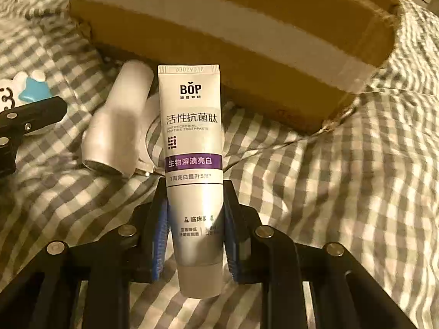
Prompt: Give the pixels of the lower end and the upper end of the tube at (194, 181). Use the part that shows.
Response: (204, 297) and (186, 63)

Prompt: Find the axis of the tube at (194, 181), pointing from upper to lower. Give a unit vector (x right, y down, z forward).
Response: x=0.07, y=0.99, z=0.12

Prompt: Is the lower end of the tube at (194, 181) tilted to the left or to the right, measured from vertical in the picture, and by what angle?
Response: right by 4 degrees

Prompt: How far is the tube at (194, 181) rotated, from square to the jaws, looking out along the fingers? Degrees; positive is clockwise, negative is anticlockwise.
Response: -5

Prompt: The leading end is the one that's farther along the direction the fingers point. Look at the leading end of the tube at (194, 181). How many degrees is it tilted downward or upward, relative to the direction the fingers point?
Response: up by 72 degrees

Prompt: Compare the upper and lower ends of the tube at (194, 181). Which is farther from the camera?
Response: lower

